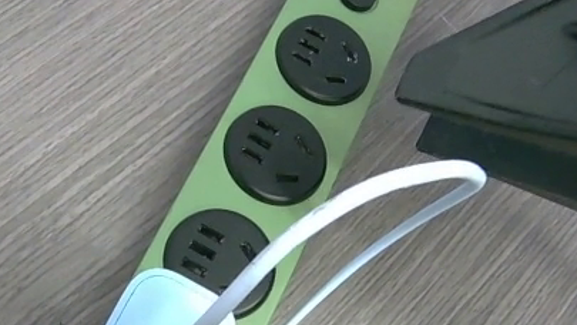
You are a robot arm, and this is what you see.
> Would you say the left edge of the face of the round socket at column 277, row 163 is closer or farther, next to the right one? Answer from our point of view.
closer
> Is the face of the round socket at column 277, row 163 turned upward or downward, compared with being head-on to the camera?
up
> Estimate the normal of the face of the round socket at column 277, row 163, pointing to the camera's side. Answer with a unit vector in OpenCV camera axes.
x=0.34, y=-0.43, z=-0.83
